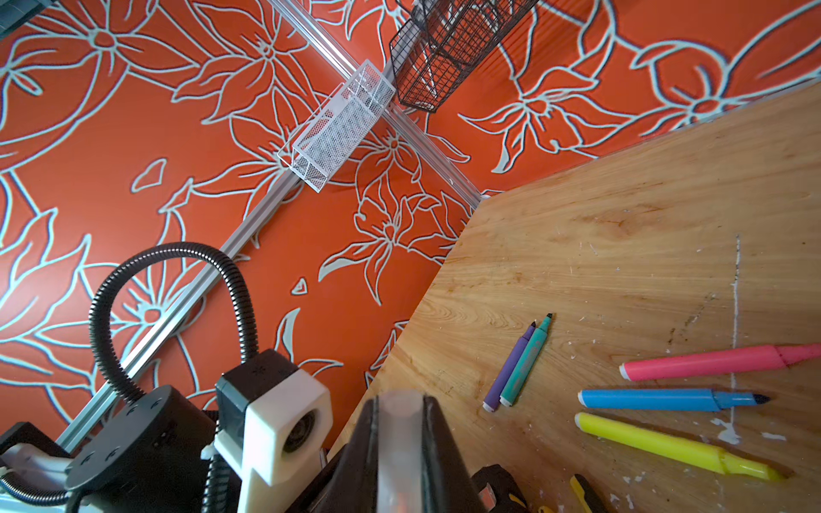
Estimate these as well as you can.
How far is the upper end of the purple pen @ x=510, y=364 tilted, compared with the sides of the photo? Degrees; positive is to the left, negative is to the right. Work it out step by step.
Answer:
Ends: upper x=534, y=321; lower x=485, y=409
Result: -29
